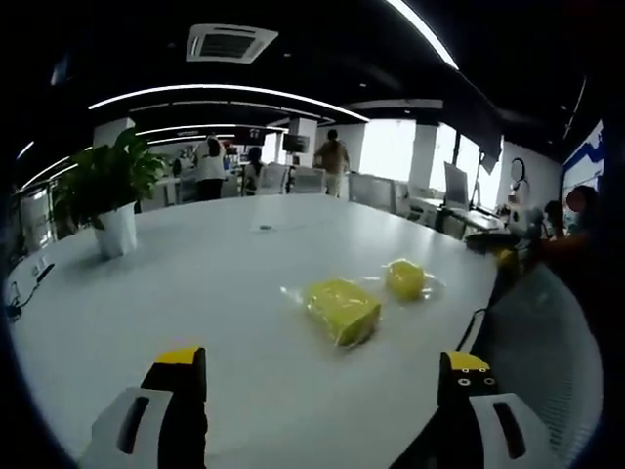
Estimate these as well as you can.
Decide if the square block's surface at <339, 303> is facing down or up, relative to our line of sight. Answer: Up
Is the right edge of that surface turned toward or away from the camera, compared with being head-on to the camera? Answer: Away from the camera
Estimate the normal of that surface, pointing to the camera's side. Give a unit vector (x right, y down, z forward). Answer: [0.12, -0.92, -0.39]
